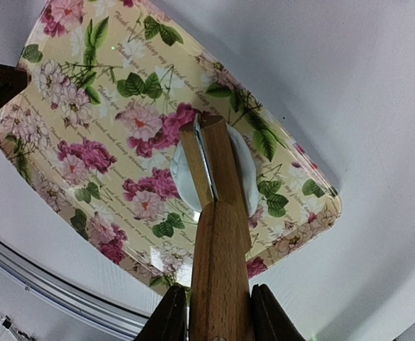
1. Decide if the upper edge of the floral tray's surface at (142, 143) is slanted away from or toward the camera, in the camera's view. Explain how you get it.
Normal (right, down, forward): [-0.16, 0.41, -0.90]
Result: Toward
